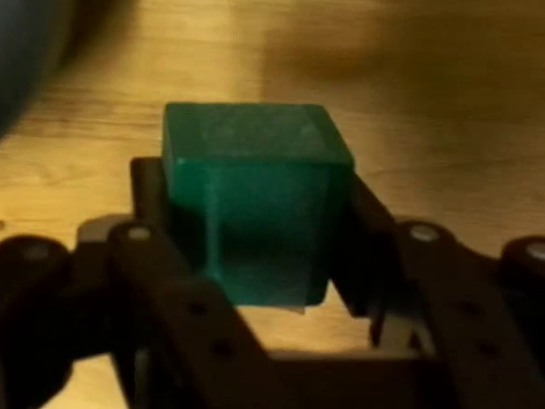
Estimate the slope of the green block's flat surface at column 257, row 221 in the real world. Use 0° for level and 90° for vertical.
17°
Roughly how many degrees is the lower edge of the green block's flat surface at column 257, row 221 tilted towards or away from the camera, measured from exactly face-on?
Away from the camera by 30°
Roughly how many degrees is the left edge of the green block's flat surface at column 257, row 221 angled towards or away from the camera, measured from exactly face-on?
Towards the camera by 5°
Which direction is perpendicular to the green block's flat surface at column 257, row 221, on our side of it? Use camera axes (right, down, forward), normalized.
(0.10, 0.47, -0.88)
